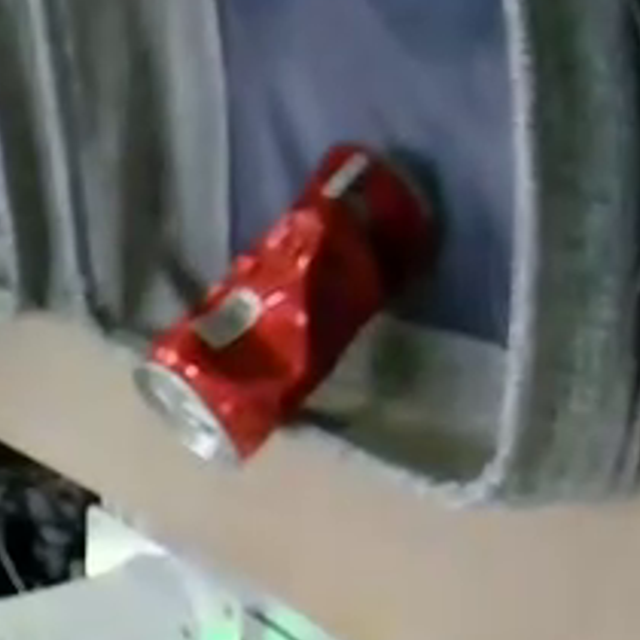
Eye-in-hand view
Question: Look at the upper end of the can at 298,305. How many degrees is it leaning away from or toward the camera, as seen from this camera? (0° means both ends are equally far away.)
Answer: 24 degrees away from the camera

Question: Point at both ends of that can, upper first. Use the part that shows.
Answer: 410,173 and 181,437

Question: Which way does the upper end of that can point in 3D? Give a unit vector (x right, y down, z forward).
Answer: x=0.62, y=-0.68, z=0.40

